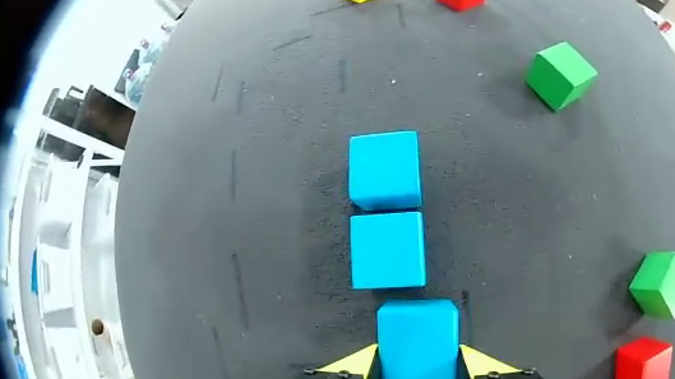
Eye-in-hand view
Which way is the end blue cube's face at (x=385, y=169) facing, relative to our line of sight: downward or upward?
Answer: up
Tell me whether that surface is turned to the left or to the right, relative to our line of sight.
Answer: left
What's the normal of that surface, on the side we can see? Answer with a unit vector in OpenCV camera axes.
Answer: x=-0.32, y=-0.25, z=-0.92
